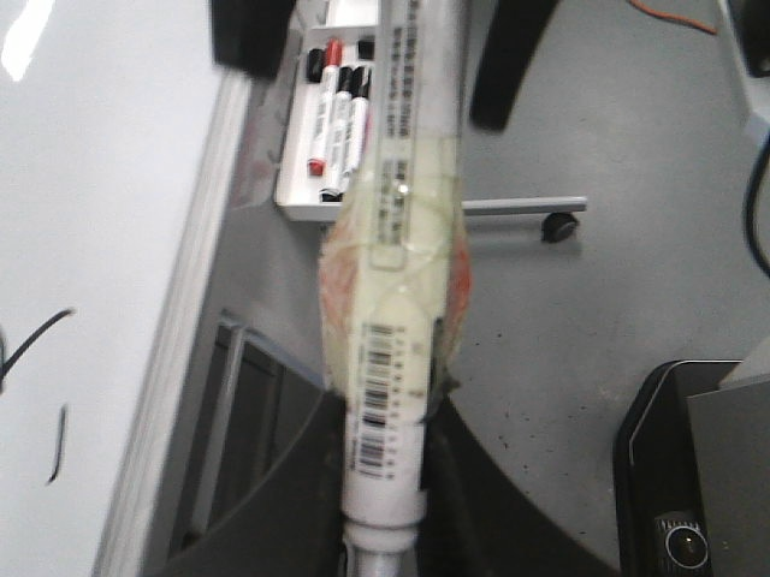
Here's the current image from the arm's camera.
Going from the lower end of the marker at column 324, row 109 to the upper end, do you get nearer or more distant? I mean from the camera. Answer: More distant.
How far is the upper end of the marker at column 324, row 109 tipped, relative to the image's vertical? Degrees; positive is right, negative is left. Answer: 9
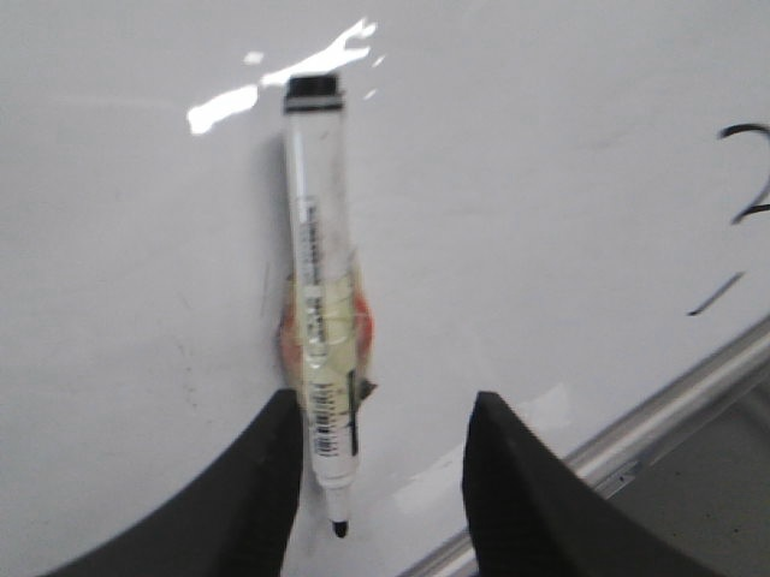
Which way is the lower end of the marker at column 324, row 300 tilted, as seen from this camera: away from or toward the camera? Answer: Away.
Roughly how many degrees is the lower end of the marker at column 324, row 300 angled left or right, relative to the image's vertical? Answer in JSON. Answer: {"direction": "right", "degrees": 3}
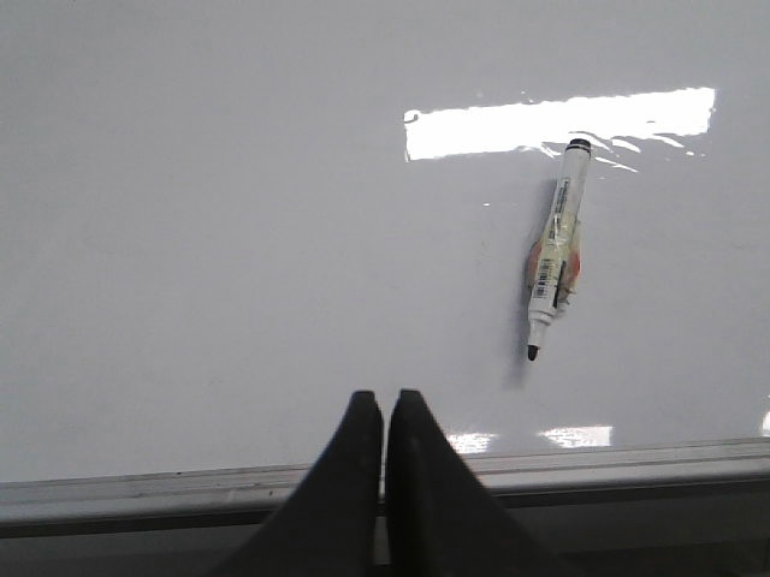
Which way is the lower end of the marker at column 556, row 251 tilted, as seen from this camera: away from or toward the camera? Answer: Toward.
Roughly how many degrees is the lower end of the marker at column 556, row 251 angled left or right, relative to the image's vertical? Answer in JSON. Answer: {"direction": "left", "degrees": 12}
